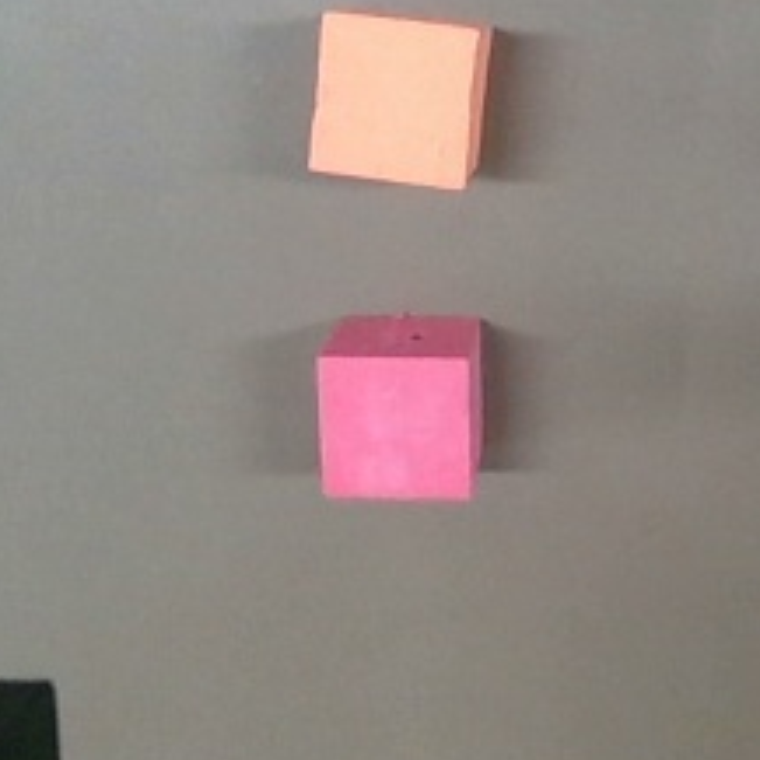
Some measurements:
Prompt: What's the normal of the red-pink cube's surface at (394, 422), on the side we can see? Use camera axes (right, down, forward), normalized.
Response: x=-0.15, y=0.29, z=-0.94

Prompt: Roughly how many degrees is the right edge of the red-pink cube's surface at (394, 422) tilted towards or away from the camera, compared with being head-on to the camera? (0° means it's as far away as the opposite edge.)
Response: towards by 8°

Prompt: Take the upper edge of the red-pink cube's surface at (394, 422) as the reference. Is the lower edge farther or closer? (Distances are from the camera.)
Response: farther

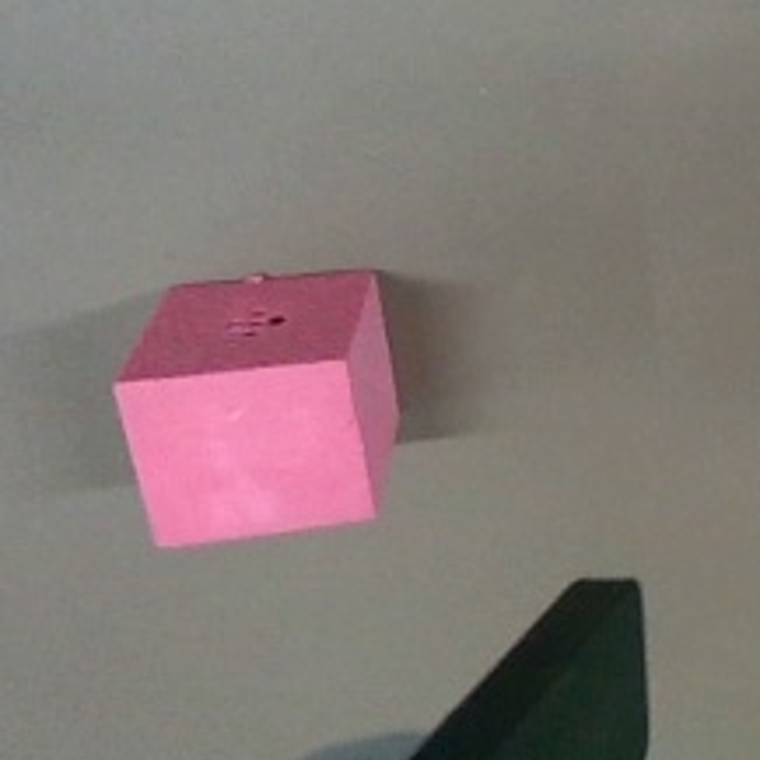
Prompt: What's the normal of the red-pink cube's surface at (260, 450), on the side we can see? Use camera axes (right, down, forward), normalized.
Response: x=-0.11, y=0.51, z=-0.85

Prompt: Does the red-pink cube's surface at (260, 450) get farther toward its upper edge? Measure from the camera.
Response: no

